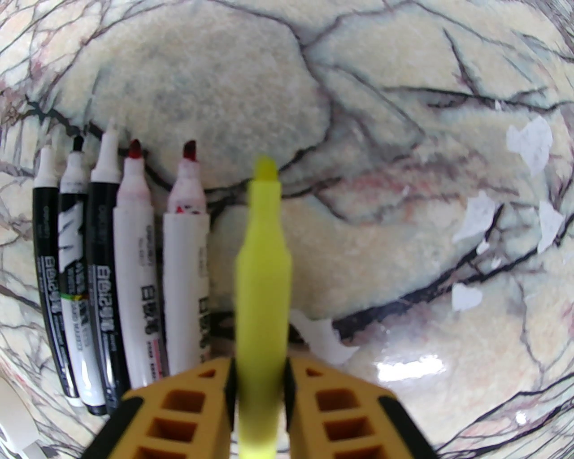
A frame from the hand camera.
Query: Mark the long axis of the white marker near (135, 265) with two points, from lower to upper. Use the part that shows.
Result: (148, 388) and (138, 140)
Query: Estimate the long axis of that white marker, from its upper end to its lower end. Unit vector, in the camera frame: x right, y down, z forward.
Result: x=0.01, y=1.00, z=-0.01
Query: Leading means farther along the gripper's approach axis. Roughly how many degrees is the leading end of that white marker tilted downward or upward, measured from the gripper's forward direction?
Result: up by 61 degrees
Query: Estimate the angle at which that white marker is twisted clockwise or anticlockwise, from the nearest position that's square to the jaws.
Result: anticlockwise by 1 degree
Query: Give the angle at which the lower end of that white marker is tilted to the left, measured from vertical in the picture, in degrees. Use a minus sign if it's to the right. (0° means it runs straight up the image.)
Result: -2
